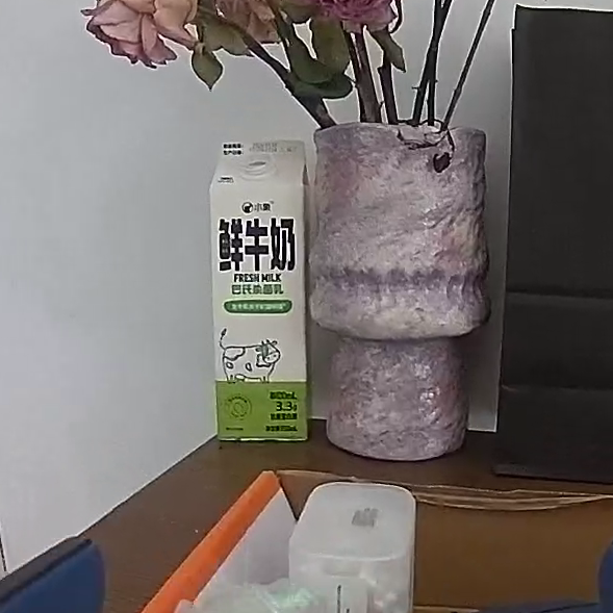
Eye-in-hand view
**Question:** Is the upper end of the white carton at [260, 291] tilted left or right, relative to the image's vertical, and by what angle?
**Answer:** Left by 2 degrees.

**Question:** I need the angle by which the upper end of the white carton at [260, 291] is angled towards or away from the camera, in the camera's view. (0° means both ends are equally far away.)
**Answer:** Towards by 6 degrees.

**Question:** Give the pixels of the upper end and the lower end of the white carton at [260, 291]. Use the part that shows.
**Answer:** [257, 141] and [266, 441]

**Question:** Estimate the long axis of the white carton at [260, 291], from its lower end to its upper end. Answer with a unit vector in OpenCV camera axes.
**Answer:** (-0.02, -0.99, -0.12)

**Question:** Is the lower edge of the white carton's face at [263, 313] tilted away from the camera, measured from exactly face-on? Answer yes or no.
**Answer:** Yes.

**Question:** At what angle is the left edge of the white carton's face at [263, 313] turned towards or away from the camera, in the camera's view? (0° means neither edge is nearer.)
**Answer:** Away by 9 degrees.

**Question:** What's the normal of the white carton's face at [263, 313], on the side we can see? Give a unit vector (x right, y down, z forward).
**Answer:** (-0.10, 0.13, -0.99)

